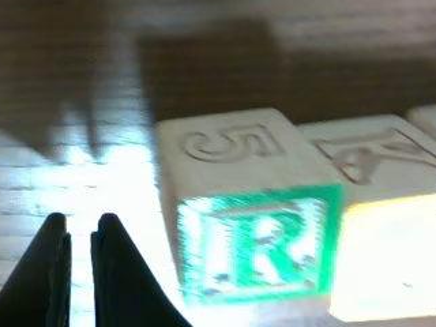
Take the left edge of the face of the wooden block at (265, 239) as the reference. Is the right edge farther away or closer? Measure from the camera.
Farther away

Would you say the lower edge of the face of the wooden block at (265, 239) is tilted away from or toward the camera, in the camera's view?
Away from the camera

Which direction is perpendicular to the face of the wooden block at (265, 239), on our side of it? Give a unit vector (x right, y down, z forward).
x=0.25, y=0.51, z=-0.82

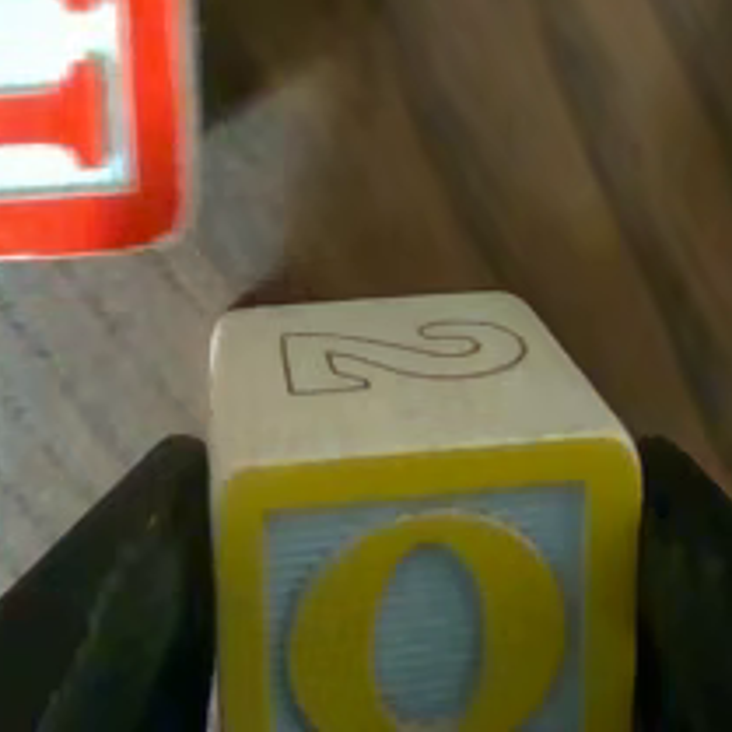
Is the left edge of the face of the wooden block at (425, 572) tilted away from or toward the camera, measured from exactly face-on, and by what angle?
Toward the camera by 8 degrees

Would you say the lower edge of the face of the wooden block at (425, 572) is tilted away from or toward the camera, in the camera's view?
Away from the camera

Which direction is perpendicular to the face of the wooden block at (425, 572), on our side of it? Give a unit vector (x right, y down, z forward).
x=0.08, y=0.34, z=-0.94

